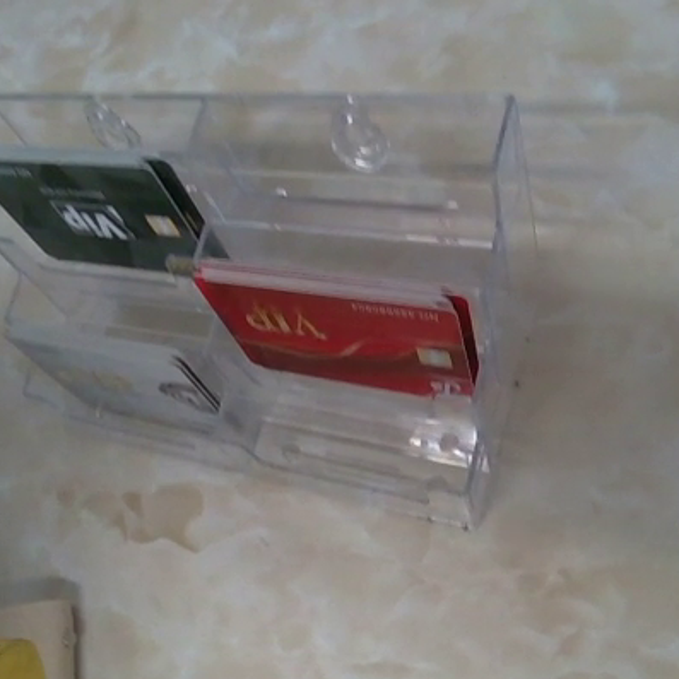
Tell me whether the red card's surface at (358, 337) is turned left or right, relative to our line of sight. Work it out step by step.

Normal (right, down, forward): (-0.34, 0.81, -0.48)
Result: left

